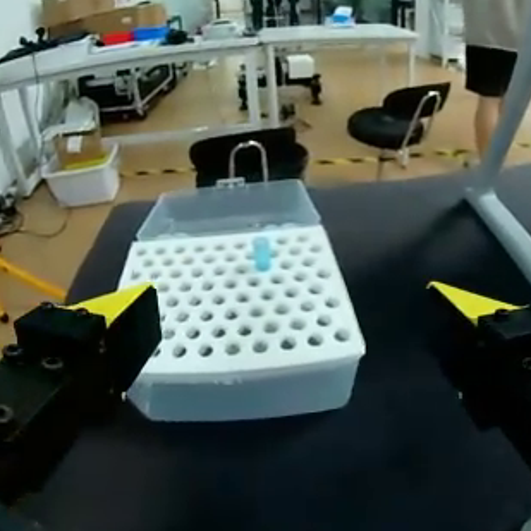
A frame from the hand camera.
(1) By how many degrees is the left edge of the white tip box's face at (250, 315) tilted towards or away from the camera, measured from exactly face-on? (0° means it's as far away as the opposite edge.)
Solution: Away by 5 degrees.
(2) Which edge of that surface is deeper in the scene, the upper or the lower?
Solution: Upper.
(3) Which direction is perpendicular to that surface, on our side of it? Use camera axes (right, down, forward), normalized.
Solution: [-0.04, -0.73, -0.69]
